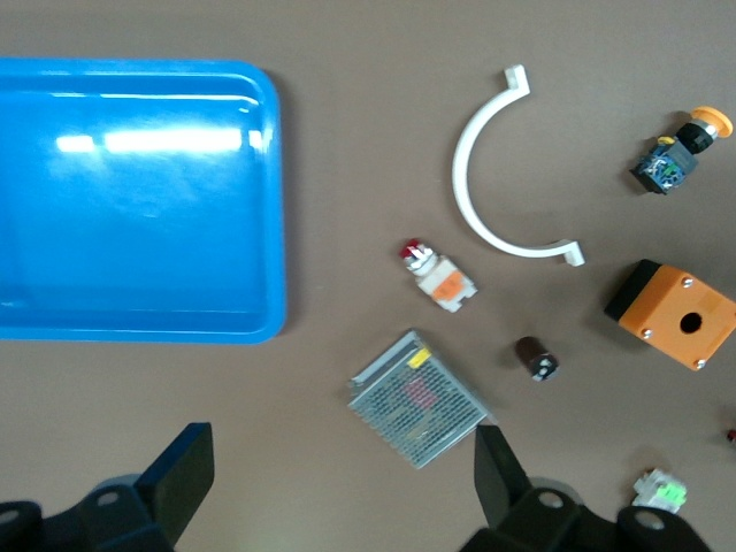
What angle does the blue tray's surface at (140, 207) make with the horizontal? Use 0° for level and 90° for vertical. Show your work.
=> Normal (right, down, forward): (-0.01, 0.25, -0.97)
Up: (0.00, 0.25, -0.97)
Result: 0°.
